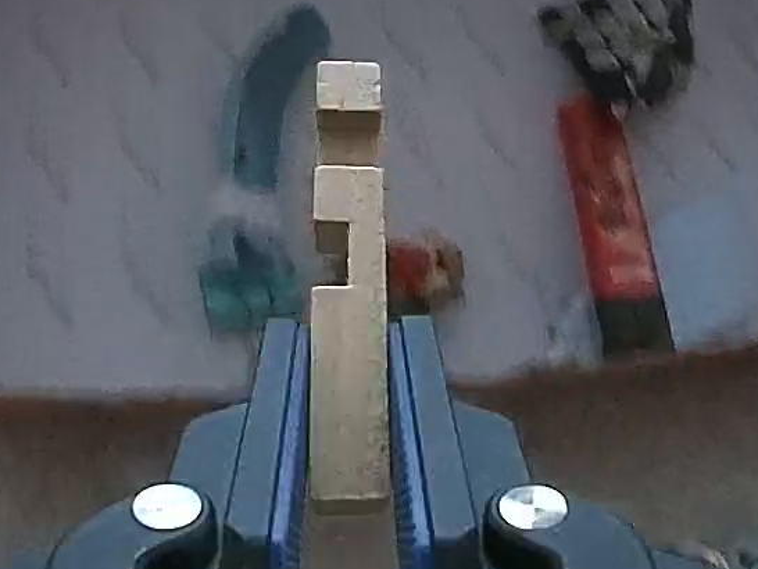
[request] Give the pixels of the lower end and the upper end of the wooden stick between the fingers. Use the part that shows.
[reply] [347, 510] and [350, 61]
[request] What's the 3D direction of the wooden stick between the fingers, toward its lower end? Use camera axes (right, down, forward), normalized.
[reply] (0.02, 0.85, -0.53)
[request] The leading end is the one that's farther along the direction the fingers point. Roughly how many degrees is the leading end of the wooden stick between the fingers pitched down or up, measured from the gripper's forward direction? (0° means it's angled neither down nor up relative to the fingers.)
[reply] 32 deg up
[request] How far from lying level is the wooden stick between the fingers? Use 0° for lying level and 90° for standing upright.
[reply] 2 deg
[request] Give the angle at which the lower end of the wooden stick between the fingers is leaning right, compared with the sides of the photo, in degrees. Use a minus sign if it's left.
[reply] 0
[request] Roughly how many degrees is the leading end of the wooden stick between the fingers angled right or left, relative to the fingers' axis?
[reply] 1 deg right
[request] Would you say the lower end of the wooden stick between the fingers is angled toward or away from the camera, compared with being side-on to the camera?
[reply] toward
